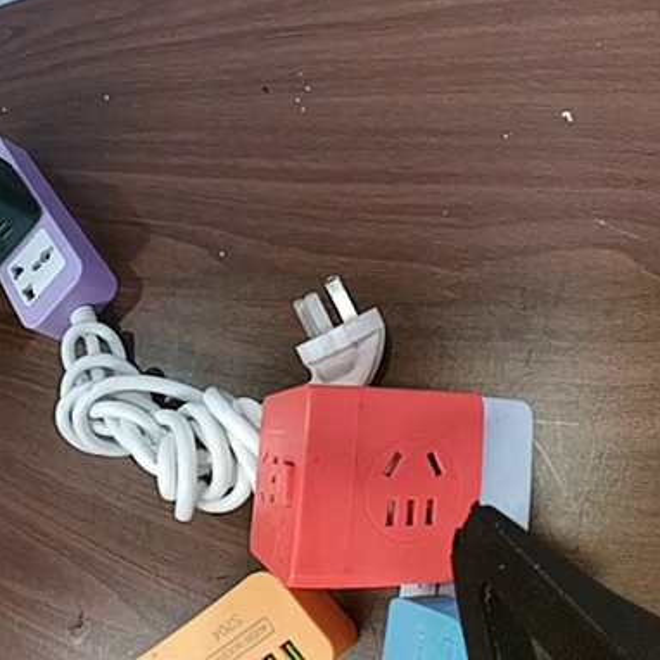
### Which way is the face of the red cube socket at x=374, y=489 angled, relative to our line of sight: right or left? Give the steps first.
Normal (right, down, forward): x=0.32, y=-0.18, z=-0.93
Result: right

